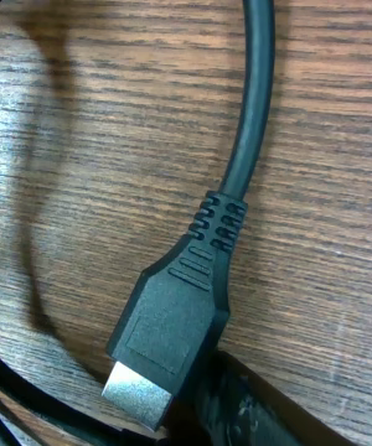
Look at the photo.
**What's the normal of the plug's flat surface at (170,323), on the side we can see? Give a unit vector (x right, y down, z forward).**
x=-0.07, y=-0.01, z=-1.00

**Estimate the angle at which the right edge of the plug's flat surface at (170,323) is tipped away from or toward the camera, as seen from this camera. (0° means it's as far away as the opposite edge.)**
7 degrees toward the camera.

